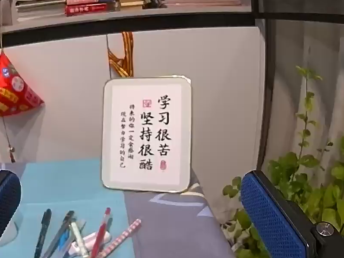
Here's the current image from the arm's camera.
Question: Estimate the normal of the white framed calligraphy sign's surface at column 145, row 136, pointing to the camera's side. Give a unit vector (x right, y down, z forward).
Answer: x=-0.09, y=-0.03, z=-1.00

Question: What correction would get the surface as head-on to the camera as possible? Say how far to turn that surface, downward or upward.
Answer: 0 deg

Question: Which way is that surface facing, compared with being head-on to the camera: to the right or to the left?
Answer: left

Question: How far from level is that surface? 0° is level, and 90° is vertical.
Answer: 65 deg

